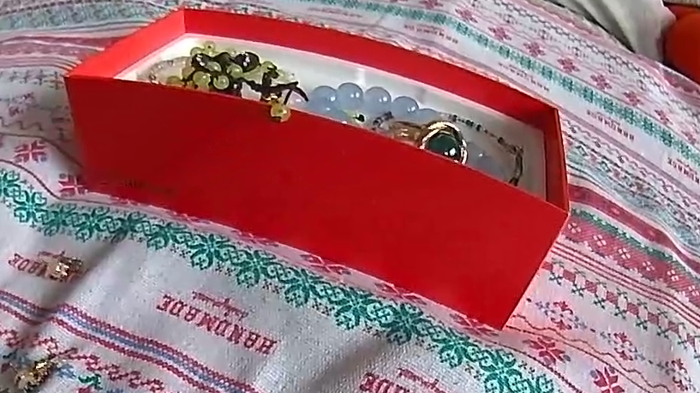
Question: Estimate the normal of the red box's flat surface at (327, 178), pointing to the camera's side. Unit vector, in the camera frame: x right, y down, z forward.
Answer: (-0.29, 0.51, -0.81)

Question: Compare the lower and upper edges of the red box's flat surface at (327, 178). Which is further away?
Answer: lower

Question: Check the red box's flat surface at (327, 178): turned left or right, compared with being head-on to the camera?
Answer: left

